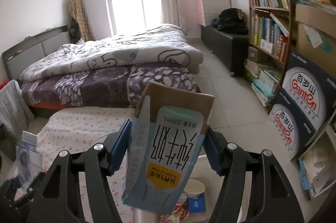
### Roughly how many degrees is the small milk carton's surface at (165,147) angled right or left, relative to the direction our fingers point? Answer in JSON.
{"direction": "left", "degrees": 8}

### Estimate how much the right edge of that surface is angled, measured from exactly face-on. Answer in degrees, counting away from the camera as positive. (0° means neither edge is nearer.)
-7

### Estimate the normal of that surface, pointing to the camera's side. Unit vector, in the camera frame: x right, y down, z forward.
(-0.10, -0.07, -0.99)

